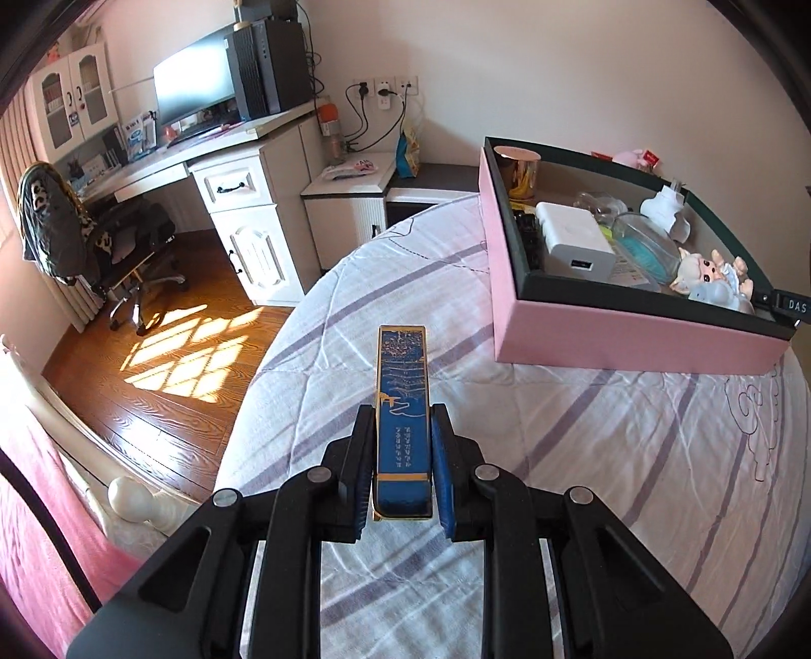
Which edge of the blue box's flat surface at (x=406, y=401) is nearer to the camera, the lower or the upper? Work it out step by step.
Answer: Normal (right, down, forward): (0.03, -0.67, -0.74)
Result: the lower edge
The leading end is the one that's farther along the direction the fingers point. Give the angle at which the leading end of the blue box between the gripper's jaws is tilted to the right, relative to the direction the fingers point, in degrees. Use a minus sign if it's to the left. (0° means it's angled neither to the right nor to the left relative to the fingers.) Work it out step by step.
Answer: Ends: upper (x=403, y=326); lower (x=403, y=519)
Axis, lower to upper (right, down, forward): (-0.01, -0.75, 0.66)
Fingers: (-0.03, -0.25, 0.97)
Result: 1
